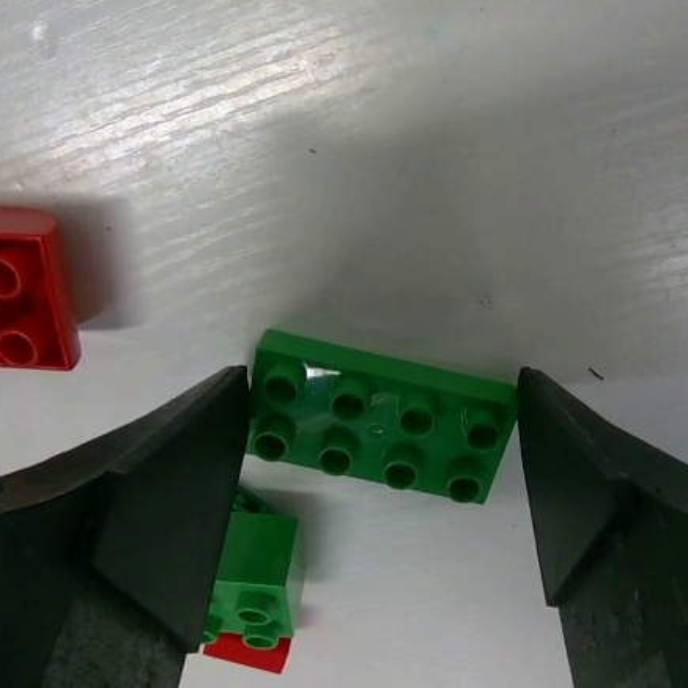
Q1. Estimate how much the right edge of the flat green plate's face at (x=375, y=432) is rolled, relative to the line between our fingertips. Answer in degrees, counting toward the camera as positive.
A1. 1

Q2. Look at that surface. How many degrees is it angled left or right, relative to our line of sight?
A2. 5 deg left.

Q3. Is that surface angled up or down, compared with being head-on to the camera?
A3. Down.

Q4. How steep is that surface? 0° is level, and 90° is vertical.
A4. 4 deg.

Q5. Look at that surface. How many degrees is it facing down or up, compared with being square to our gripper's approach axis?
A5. 29 deg up.

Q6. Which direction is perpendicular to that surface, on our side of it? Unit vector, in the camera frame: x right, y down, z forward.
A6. x=-0.12, y=0.41, z=-0.90

